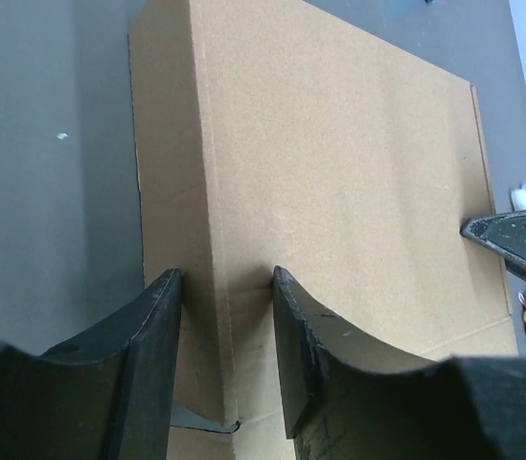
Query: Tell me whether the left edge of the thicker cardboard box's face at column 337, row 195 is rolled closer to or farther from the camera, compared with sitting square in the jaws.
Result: closer
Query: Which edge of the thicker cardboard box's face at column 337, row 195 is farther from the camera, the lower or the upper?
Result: upper
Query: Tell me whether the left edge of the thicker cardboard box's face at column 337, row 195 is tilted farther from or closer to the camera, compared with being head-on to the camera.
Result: closer
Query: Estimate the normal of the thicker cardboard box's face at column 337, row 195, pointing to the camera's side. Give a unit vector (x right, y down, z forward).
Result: x=0.65, y=-0.14, z=-0.75
